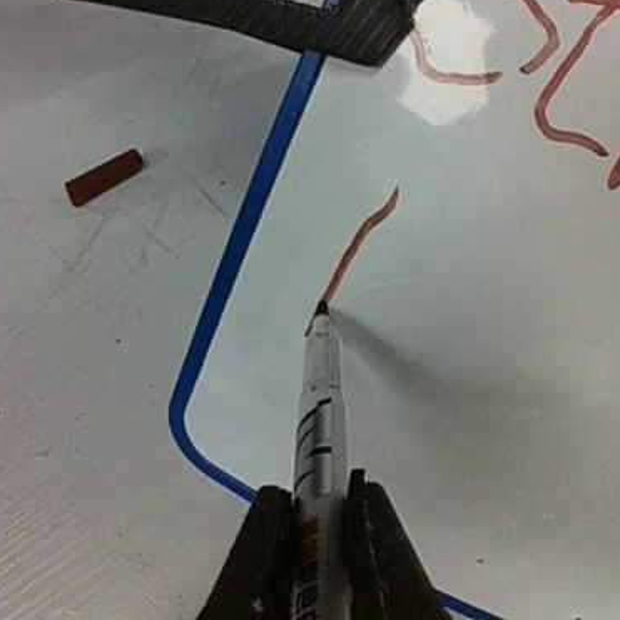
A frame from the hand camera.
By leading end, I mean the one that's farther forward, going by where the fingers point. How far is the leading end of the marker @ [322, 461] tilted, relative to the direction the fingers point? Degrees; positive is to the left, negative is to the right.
-1
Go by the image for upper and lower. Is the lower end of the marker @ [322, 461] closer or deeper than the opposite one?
closer
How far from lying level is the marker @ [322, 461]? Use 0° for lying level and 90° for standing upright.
28 degrees
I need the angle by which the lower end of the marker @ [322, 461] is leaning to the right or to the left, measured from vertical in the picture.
0 degrees
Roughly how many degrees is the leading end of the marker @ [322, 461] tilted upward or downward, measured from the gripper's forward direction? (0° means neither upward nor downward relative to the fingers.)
down by 2 degrees
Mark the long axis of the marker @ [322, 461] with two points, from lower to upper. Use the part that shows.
[320, 619] and [323, 303]
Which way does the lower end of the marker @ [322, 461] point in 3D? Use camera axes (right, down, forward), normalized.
x=-0.02, y=0.55, z=-0.84
